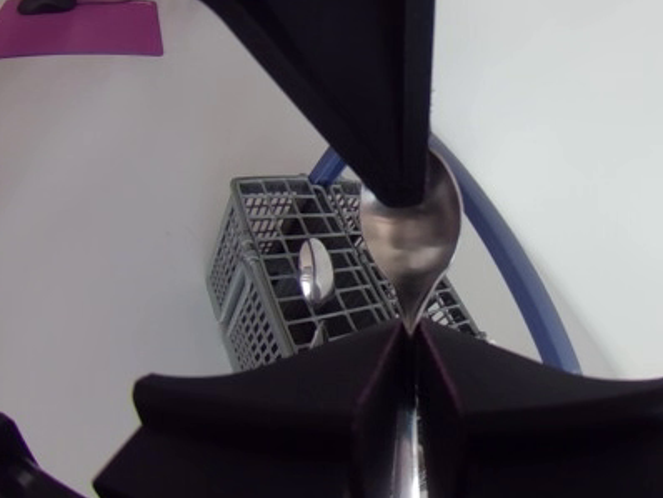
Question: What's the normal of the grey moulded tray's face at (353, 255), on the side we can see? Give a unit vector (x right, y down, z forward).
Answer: [0.38, -0.59, -0.71]

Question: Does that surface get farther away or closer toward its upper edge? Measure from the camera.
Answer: Farther away.

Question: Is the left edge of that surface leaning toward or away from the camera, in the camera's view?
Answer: Toward.

